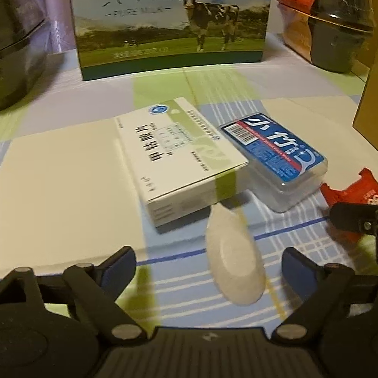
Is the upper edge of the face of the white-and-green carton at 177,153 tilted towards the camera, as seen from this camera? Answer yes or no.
no
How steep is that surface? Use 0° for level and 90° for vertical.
13°
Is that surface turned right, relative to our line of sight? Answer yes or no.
no
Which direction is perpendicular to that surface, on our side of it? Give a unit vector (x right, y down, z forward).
(-0.22, -0.60, -0.77)
